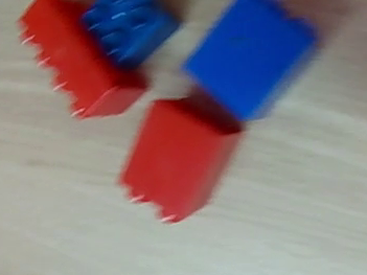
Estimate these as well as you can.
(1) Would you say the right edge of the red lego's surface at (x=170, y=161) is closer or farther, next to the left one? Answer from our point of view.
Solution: Closer
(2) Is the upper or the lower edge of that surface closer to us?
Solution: The upper edge
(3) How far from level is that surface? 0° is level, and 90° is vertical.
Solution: 1°
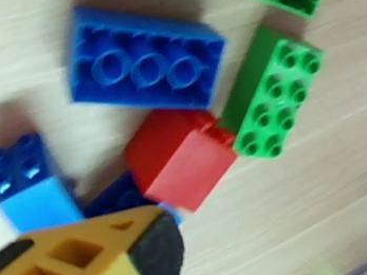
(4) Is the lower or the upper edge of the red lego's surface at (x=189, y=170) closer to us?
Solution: The upper edge
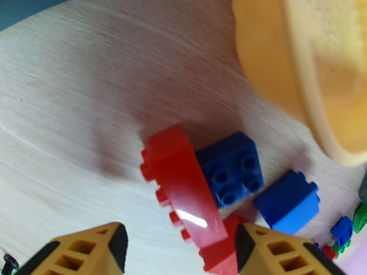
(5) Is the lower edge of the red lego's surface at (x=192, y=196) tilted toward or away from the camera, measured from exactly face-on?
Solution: Away from the camera
